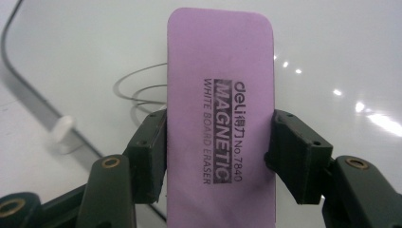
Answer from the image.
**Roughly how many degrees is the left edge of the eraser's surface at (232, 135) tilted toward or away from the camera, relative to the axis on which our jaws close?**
toward by 6 degrees

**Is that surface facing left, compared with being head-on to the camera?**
nope

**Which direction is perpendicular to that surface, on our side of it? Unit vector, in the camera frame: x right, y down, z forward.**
[0.11, -0.04, -0.99]

